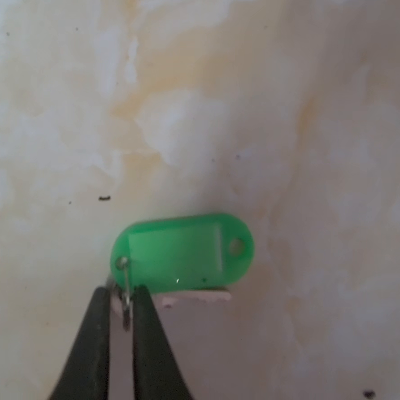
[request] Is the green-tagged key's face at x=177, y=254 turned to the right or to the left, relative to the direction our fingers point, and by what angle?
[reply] To the right by 3 deg
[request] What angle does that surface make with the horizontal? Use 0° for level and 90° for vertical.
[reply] 3 deg
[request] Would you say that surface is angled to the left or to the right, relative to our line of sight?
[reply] To the right
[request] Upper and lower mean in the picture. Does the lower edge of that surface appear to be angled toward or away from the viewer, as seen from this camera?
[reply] Away from the viewer
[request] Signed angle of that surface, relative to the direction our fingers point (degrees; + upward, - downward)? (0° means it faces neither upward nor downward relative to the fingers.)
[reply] 23
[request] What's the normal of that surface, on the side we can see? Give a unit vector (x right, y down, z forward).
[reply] (0.31, 0.27, -0.91)
